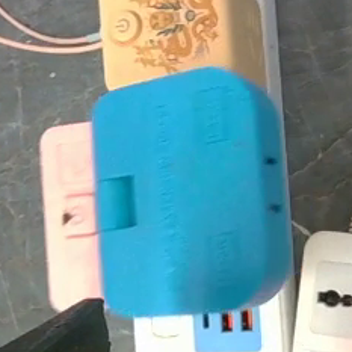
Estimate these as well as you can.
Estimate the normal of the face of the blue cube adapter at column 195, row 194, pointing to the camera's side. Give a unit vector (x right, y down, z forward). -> [-0.53, -0.13, -0.84]
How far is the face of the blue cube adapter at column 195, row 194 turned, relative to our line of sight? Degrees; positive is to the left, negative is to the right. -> 31
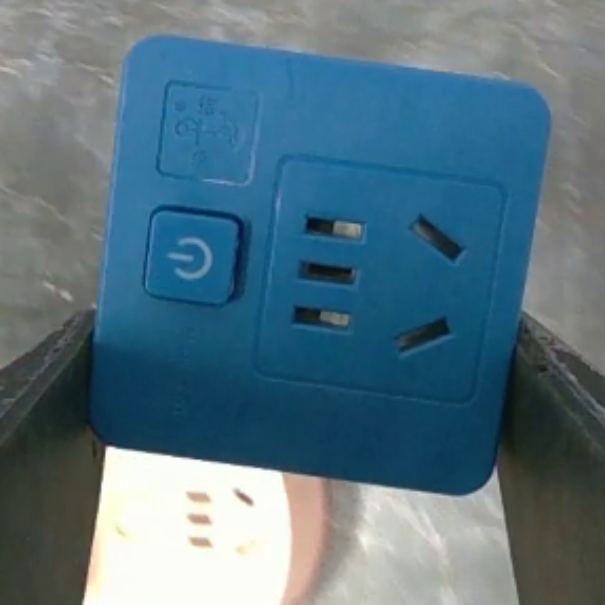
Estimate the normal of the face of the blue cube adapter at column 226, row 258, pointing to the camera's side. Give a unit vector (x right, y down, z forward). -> [-0.05, 0.22, -0.97]
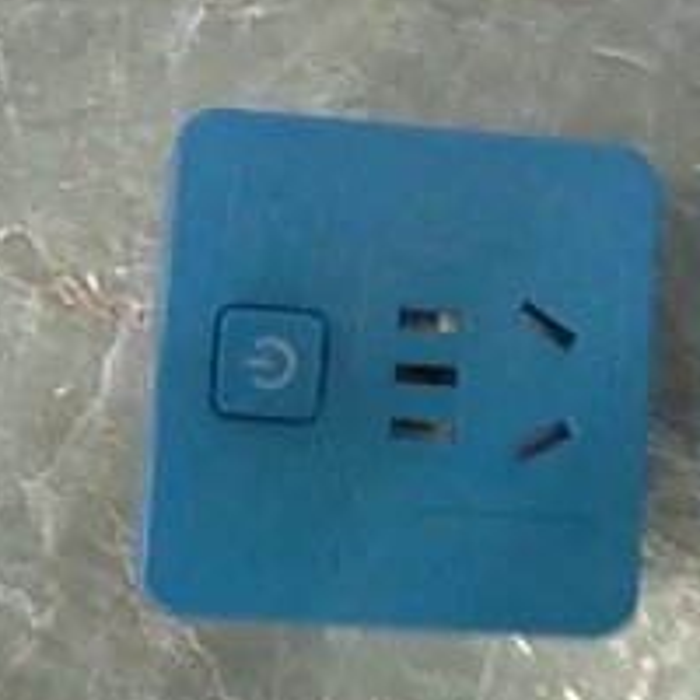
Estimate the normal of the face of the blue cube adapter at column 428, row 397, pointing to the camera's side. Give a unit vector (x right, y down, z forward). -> [0.14, 0.00, -0.99]
